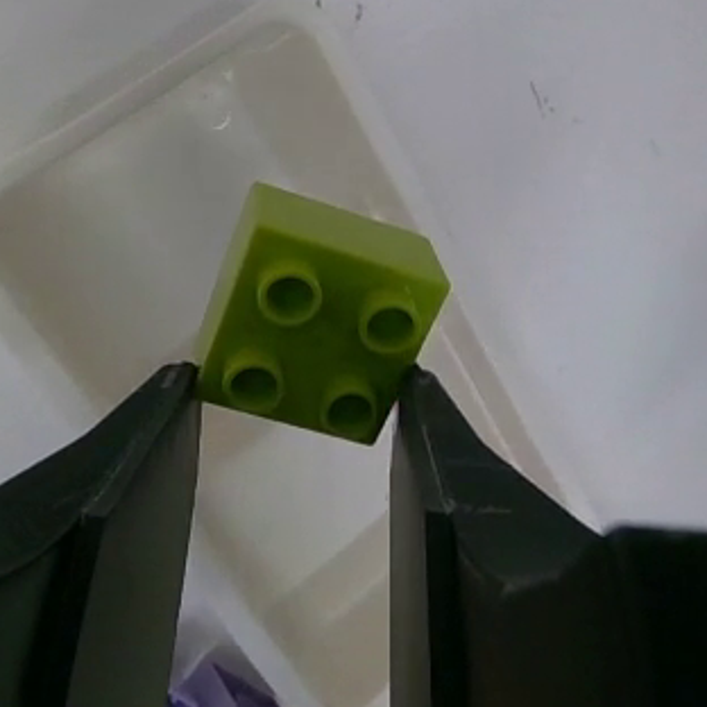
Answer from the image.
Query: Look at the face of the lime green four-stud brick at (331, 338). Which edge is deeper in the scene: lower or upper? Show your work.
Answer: Normal (right, down, forward): x=0.02, y=0.46, z=-0.89
Result: the lower edge
